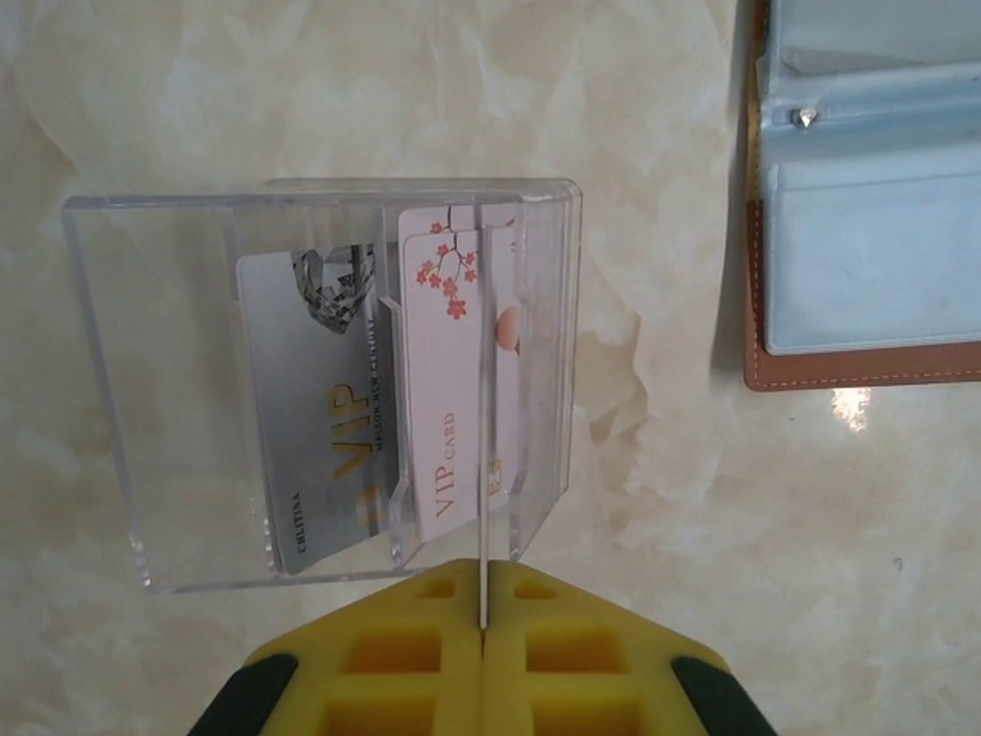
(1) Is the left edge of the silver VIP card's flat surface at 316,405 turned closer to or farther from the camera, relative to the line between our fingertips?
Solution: Closer
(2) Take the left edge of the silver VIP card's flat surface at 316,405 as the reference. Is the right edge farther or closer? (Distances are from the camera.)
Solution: Farther
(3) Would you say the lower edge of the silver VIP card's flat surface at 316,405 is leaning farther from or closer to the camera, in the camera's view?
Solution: Farther
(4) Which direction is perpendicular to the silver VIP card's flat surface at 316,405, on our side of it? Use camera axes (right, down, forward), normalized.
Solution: x=0.65, y=0.23, z=-0.72
